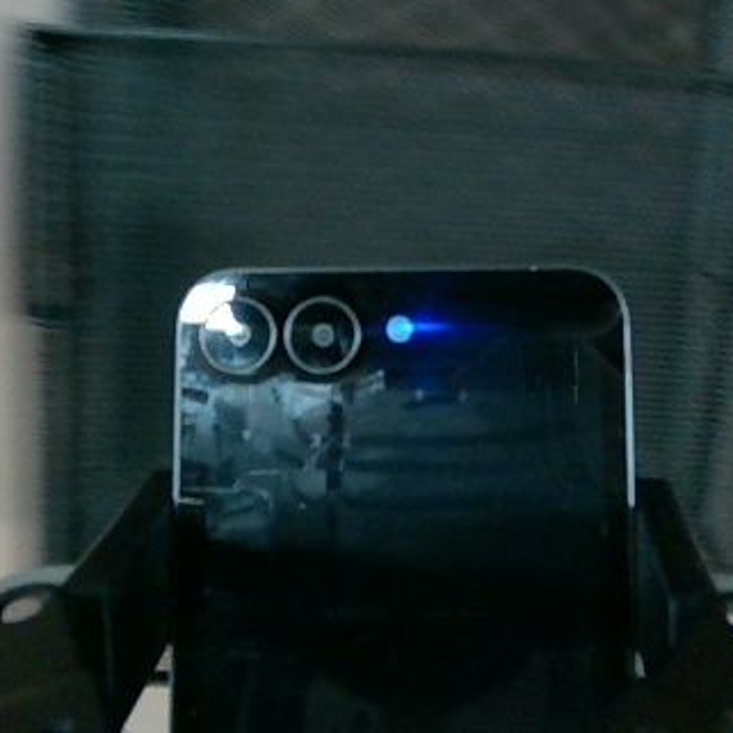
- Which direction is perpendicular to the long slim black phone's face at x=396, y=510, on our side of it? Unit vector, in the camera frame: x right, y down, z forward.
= (-0.14, 0.08, -0.99)
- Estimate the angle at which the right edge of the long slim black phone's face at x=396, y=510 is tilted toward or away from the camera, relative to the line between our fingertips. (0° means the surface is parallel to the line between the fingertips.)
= toward by 1 degree
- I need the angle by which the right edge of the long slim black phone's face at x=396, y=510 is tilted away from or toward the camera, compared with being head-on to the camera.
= toward by 6 degrees
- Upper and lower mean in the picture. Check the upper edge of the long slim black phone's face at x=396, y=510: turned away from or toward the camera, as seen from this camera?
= toward
